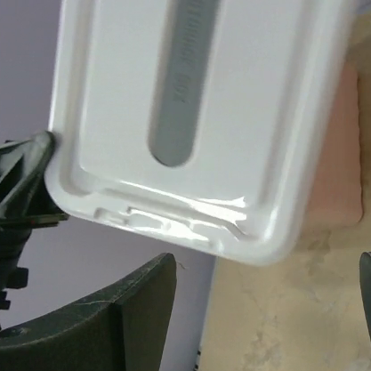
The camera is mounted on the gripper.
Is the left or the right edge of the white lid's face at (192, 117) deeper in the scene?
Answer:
Left.
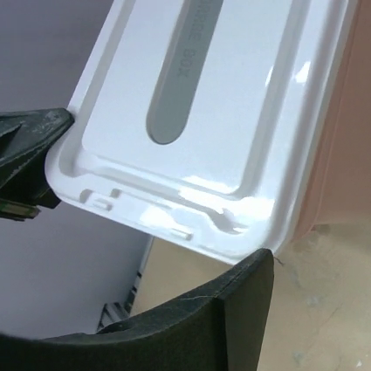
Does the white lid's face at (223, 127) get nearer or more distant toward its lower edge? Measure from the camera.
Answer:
Nearer.
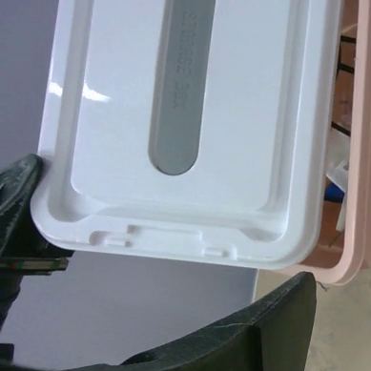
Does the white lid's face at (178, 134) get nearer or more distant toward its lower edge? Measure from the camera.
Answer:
Nearer.
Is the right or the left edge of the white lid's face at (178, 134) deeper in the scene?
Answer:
Left.
